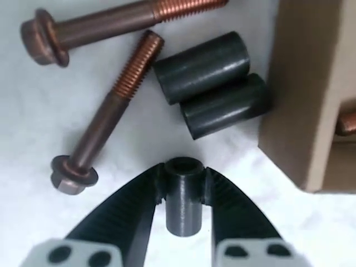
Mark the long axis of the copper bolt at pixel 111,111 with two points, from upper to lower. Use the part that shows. 157,34 and 62,191
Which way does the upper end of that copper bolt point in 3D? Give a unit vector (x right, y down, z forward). x=0.54, y=-0.83, z=-0.16
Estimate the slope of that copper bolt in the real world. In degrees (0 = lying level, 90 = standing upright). 6°.
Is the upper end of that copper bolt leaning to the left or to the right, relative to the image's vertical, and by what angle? 31° to the right.
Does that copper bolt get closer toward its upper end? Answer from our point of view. Yes.
